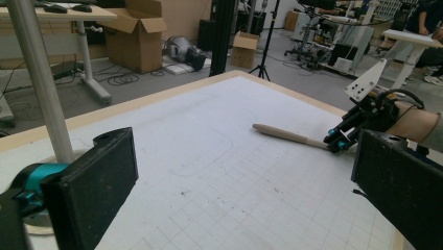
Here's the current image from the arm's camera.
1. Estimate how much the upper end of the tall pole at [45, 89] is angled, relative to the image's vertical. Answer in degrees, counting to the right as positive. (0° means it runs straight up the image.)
-17
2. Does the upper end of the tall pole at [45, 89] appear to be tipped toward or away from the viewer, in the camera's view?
Toward.
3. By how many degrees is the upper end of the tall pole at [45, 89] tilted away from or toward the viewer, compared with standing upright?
0°.
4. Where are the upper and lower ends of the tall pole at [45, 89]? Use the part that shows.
[17, 0] and [67, 163]
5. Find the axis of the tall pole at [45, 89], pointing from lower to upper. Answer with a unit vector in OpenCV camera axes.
(0.13, -0.84, -0.52)
